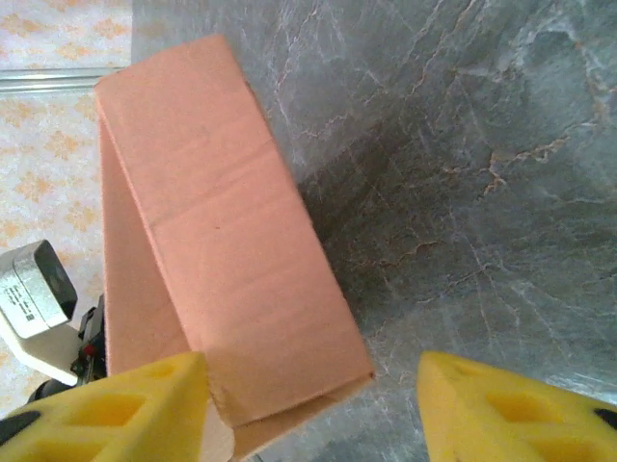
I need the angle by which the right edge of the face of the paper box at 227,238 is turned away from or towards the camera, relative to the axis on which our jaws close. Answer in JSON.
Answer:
{"direction": "towards", "degrees": 5}
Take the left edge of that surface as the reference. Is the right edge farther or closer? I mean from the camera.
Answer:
closer
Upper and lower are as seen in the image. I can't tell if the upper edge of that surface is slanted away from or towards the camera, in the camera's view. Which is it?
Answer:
away
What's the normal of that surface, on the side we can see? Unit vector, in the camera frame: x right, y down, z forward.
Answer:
(-0.10, -0.16, -0.98)
